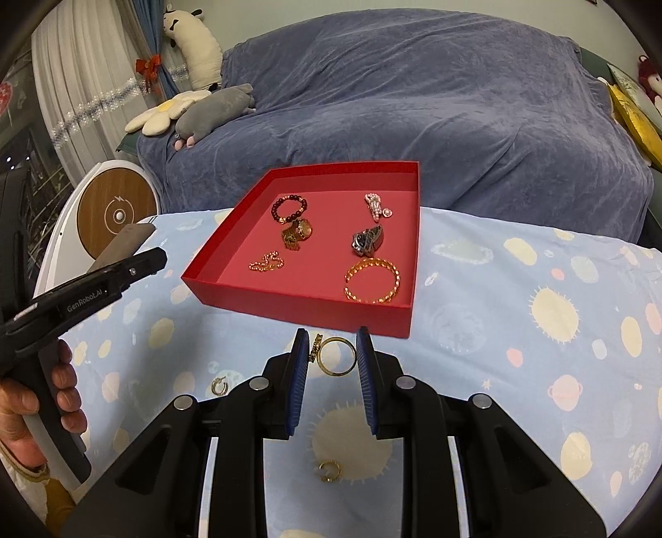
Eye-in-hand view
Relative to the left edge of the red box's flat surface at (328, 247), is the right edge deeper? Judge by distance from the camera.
Nope

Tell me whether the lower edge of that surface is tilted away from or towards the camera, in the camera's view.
Towards the camera

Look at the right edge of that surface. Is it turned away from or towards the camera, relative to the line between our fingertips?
Towards the camera

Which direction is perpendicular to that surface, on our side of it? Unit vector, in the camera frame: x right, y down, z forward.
(-0.20, -0.66, -0.72)

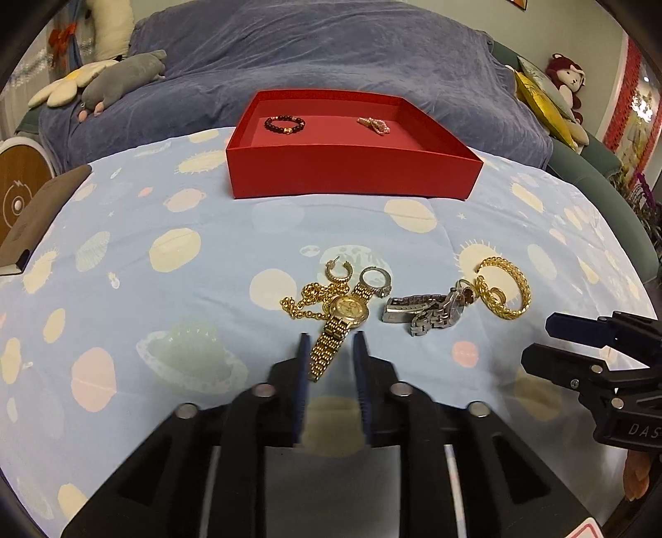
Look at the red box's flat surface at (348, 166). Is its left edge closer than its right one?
Yep

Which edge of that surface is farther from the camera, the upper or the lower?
The lower edge

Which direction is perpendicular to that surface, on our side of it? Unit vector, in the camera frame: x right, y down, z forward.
(0.14, 0.78, -0.61)

